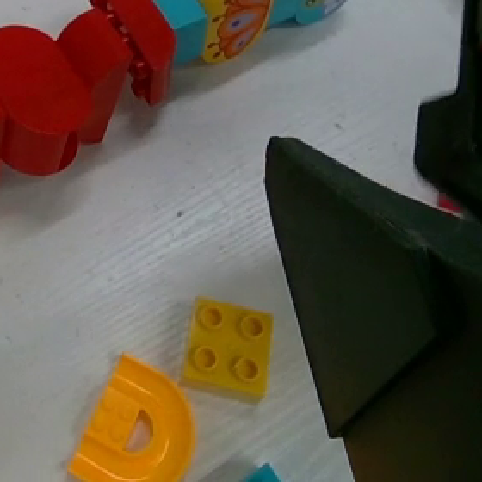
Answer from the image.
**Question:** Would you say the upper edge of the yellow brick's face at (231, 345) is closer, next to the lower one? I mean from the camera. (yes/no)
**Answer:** No

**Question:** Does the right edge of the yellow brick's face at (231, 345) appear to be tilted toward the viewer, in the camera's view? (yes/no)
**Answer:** No

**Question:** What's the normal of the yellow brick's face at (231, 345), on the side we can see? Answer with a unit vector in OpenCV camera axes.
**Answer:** x=0.17, y=-0.30, z=-0.94

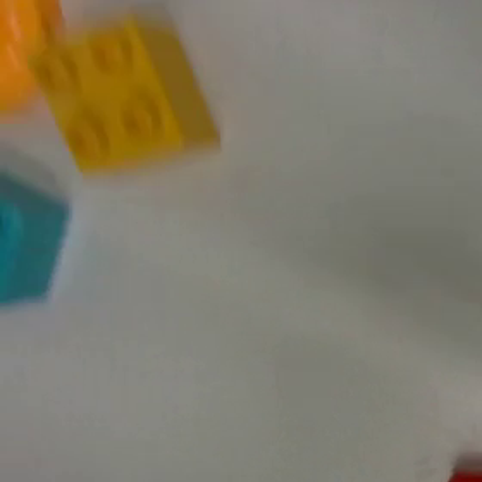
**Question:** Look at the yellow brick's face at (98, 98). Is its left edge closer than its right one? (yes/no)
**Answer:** No

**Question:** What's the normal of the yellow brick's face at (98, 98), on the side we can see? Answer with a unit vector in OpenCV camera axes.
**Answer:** x=-0.45, y=0.15, z=-0.88

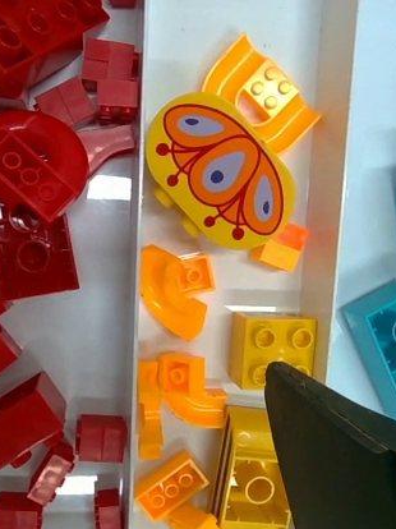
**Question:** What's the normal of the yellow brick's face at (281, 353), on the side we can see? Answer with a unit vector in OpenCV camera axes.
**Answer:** x=0.20, y=0.03, z=-0.98

